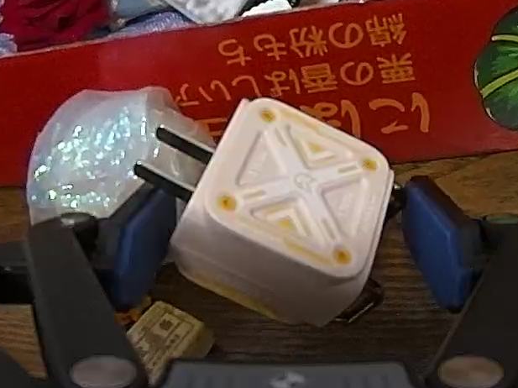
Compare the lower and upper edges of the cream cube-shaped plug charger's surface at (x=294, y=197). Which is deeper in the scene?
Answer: upper
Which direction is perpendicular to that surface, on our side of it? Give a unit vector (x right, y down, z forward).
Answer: (0.20, -0.45, -0.87)
